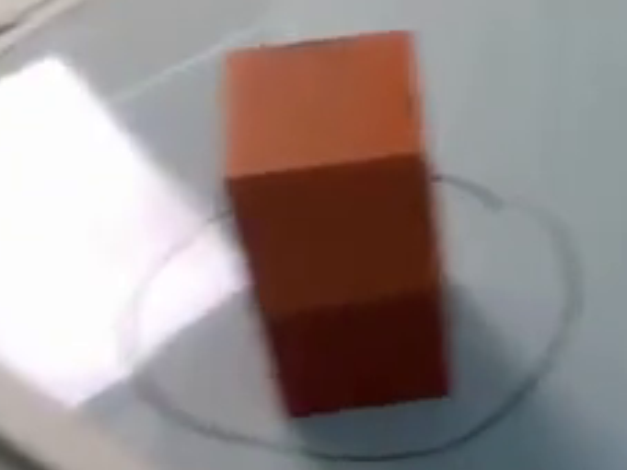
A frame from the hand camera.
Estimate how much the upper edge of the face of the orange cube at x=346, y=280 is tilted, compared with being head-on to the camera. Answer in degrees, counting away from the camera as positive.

-47

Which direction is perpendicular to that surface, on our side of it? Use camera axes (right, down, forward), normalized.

x=0.07, y=0.71, z=-0.70

